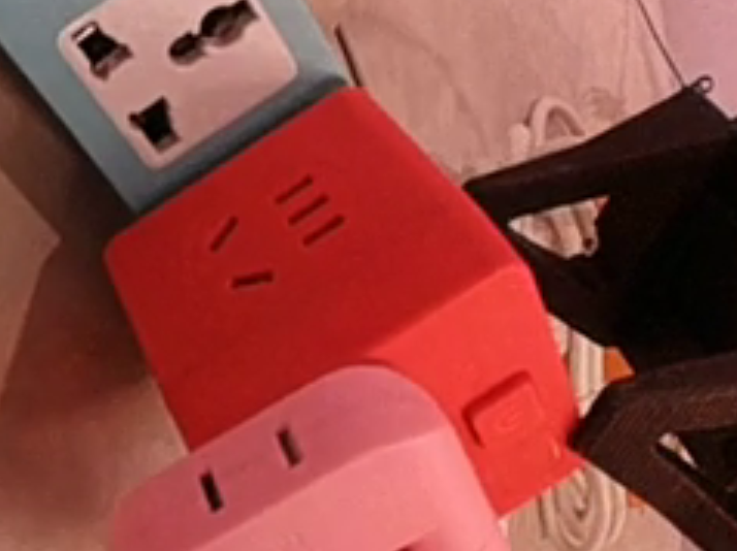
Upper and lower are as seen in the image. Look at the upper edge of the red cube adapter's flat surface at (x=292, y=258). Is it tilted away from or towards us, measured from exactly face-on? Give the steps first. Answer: Normal (right, down, forward): [-0.34, -0.61, -0.71]
Result: away
